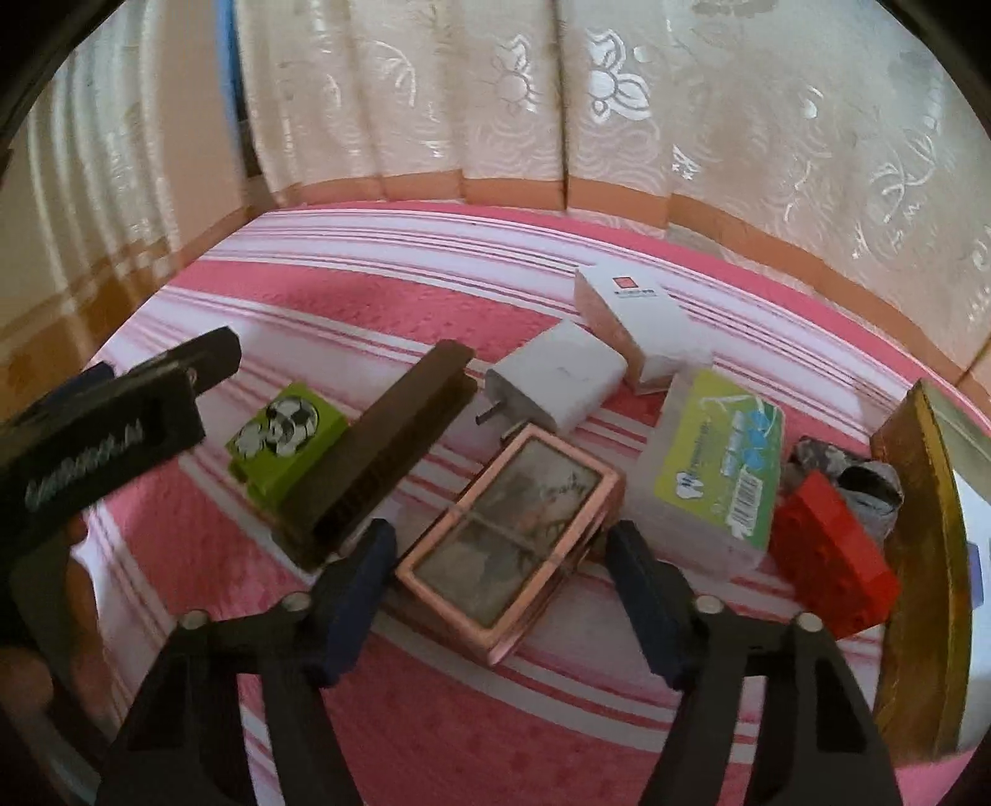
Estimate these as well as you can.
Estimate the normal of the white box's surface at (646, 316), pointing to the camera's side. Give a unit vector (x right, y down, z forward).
(-0.01, -0.66, -0.75)
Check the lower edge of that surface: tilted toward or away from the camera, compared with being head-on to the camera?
toward
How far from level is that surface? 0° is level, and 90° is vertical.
1°
